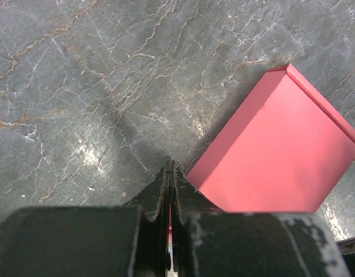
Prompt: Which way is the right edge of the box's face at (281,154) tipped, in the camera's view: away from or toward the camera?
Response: Away from the camera

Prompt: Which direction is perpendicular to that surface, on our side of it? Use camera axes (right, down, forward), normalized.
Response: [0.20, 0.16, -0.97]

